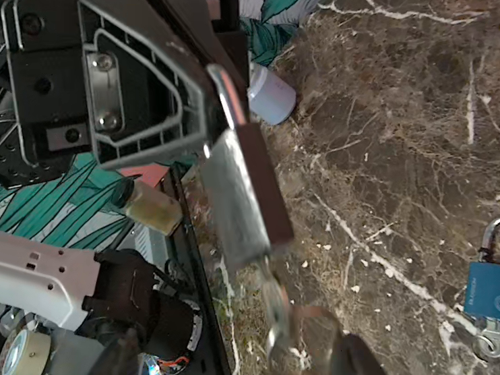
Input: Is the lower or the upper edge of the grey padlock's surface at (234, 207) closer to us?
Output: The upper edge.
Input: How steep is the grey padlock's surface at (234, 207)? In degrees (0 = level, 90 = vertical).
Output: 32°.
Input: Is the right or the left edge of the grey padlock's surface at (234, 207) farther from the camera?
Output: The left edge.
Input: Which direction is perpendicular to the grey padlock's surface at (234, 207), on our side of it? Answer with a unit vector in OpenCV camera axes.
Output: x=-0.81, y=0.14, z=-0.57
